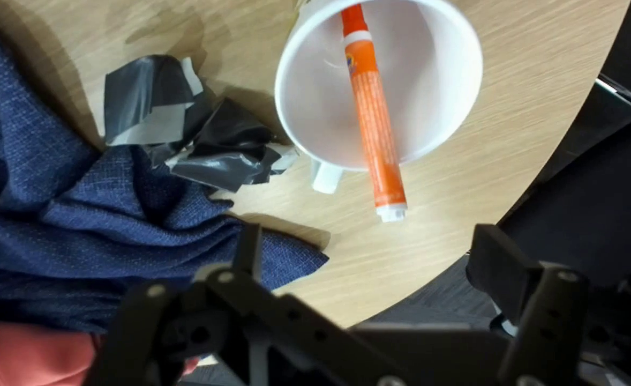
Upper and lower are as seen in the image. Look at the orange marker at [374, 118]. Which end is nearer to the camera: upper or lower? the lower end
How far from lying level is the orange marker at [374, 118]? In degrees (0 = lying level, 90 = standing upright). 55 degrees
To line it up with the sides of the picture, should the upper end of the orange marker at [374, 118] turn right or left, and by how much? turn it right by 12 degrees
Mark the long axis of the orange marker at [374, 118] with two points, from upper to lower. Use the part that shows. [351, 6] and [396, 220]
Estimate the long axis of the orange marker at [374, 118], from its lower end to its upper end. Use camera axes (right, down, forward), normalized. [-0.16, -0.97, 0.19]
